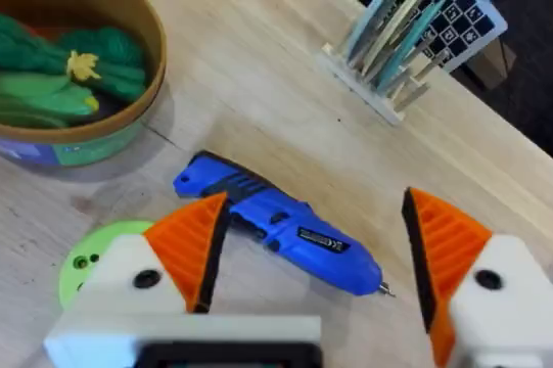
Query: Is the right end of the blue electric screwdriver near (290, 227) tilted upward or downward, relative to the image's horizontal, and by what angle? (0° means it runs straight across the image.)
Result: 35 deg downward
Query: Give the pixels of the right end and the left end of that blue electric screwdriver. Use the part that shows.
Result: (392, 298) and (190, 157)
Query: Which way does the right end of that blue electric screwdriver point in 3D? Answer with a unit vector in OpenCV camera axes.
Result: [0.81, 0.58, 0.07]
